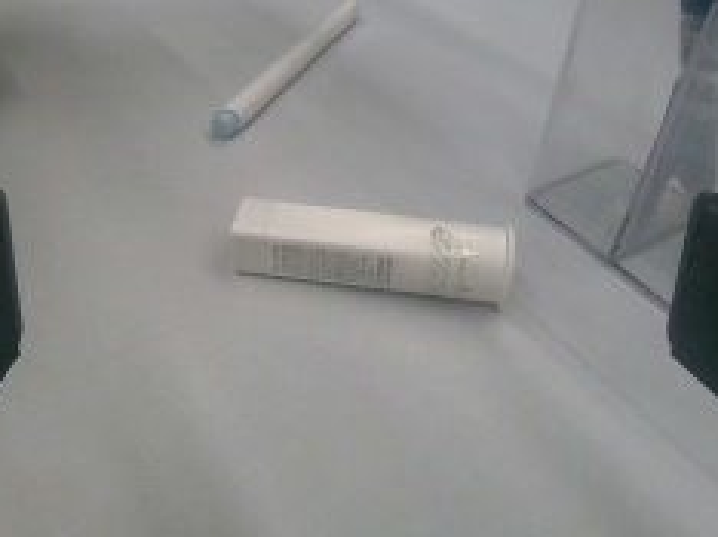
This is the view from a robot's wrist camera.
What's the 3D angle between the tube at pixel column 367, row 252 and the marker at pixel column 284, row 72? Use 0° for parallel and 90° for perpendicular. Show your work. Ends: right column 513, row 273; left column 230, row 232
Axis, left to right (right, down, forward): (0.99, 0.14, -0.06)
Other ends: right column 358, row 6; left column 213, row 136
Other axis, left to right: (0.38, -0.62, 0.69)
Result: 75 degrees
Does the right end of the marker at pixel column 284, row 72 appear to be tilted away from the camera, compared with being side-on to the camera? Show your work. Ends: right column 358, row 6; left column 213, row 136
Axis, left to right (right, down, forward): (0.38, -0.62, 0.69)
Result: yes
